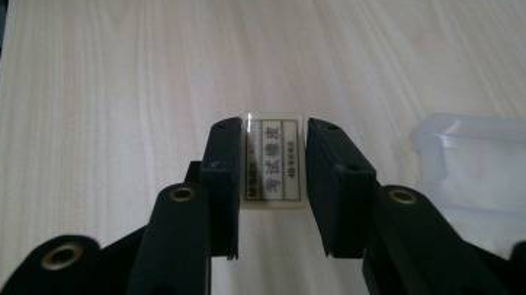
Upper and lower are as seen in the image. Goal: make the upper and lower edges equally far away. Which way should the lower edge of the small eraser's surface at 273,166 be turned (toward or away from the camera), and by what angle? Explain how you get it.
Normal (right, down, forward): (0.09, -0.19, -0.98)
Result: Turn it 8 deg away from the camera
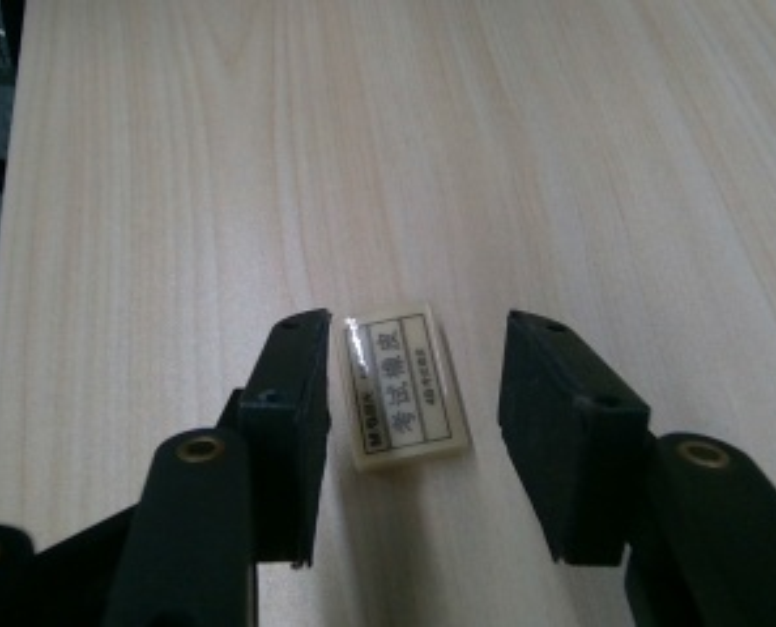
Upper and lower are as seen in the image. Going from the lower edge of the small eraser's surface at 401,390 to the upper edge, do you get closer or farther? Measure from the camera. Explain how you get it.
Normal (right, down, forward): (-0.05, -0.34, -0.94)
Result: Farther
